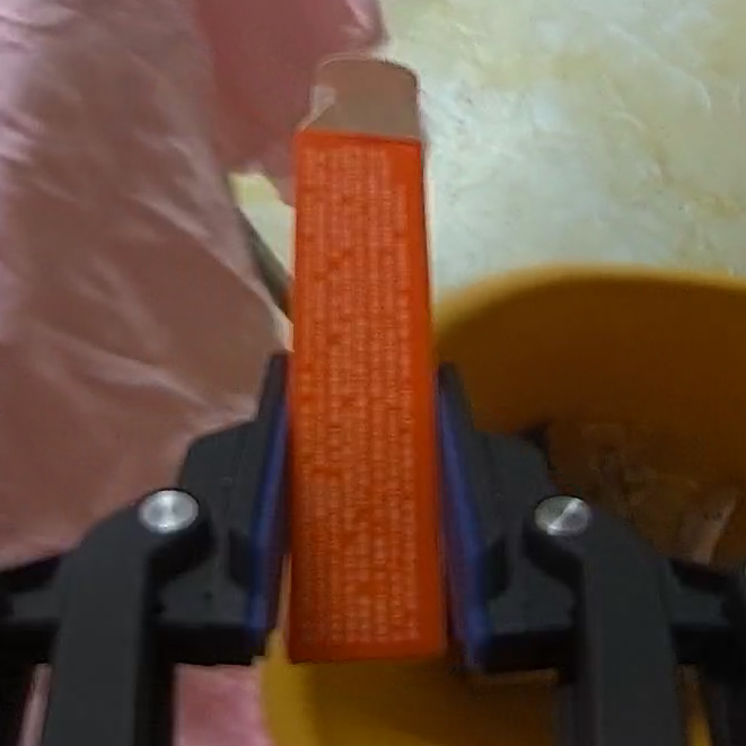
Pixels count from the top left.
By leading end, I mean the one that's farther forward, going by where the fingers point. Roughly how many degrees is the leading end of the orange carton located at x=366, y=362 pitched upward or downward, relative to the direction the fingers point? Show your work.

Ends: upper x=352, y=58; lower x=380, y=663
Axis, lower to upper (right, down, forward): x=-0.05, y=-0.97, z=0.23
Fingers: x=-0.02, y=-0.46, z=0.89
Result: up by 50 deg

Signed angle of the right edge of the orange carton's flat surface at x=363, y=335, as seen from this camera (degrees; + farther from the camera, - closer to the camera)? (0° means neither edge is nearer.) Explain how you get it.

Normal (right, down, forward): x=0.08, y=-0.23, z=-0.97
Result: 4

